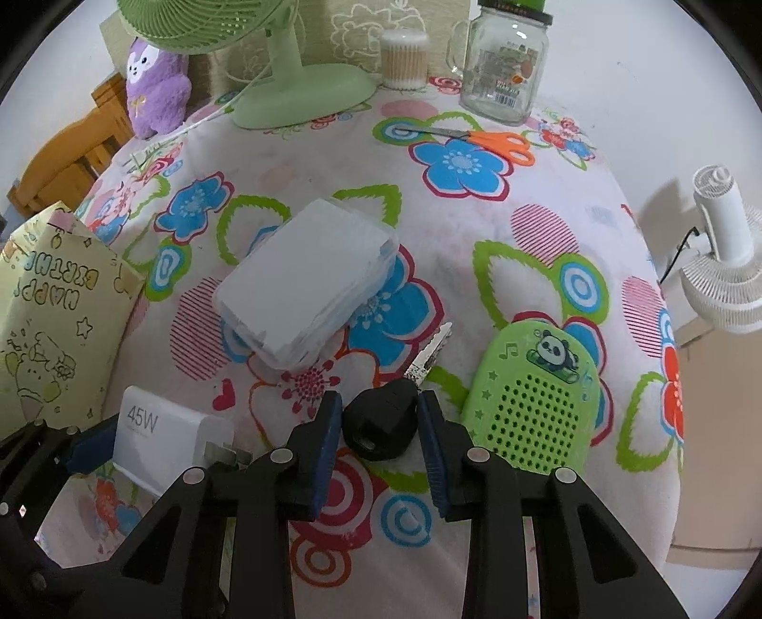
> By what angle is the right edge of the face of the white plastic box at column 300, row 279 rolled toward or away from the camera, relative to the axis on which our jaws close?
Toward by 2 degrees.
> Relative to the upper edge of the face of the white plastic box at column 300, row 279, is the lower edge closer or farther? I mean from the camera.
Closer.
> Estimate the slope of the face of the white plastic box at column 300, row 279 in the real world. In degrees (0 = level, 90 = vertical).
0 degrees.
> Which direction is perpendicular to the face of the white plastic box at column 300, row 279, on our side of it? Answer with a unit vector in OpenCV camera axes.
x=-0.02, y=-0.43, z=-0.90
